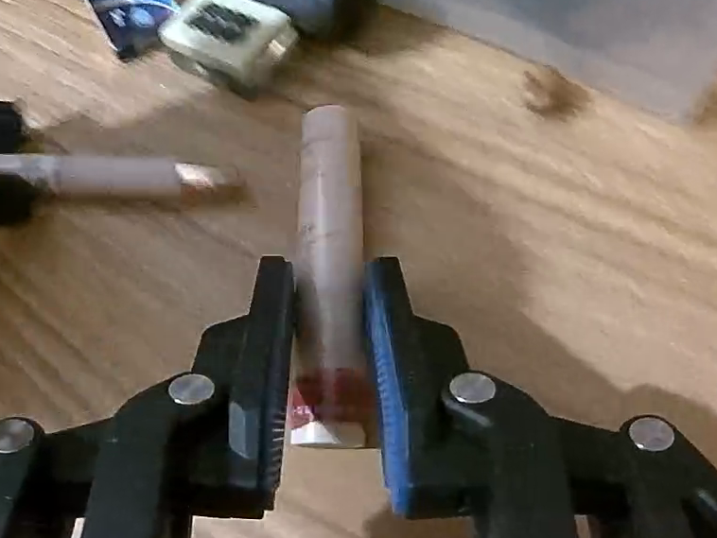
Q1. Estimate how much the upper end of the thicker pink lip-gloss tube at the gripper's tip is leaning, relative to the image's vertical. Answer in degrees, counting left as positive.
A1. 0

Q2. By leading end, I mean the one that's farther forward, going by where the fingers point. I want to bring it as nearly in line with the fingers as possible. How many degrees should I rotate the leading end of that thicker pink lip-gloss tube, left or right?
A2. 0°

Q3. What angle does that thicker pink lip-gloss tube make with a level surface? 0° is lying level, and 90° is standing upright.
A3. 7°

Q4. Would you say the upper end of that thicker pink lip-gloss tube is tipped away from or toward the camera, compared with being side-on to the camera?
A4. Away

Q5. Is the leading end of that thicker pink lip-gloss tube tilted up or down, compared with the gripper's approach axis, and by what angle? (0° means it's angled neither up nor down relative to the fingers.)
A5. 32° up

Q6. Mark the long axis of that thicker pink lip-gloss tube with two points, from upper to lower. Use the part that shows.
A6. (329, 105) and (331, 449)

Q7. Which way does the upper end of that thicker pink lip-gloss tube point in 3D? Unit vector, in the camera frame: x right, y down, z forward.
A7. [-0.03, -0.87, 0.50]

